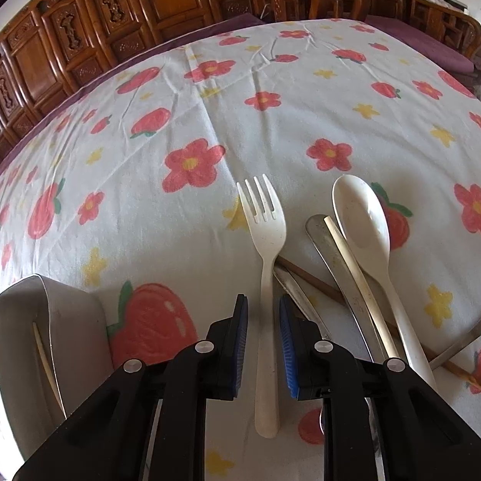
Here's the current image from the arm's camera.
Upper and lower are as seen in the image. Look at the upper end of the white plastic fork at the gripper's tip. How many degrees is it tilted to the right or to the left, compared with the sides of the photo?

0 degrees.

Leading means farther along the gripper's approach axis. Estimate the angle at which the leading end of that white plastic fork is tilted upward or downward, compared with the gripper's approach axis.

53 degrees up.

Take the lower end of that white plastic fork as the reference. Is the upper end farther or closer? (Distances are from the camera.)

Farther.

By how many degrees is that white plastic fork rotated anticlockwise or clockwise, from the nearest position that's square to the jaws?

0 degrees.

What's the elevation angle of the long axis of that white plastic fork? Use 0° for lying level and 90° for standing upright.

1 degree.

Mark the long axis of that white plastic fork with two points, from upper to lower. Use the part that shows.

[267, 174] and [266, 438]

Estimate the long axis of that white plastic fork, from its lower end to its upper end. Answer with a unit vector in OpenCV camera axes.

(0.04, -0.93, 0.37)

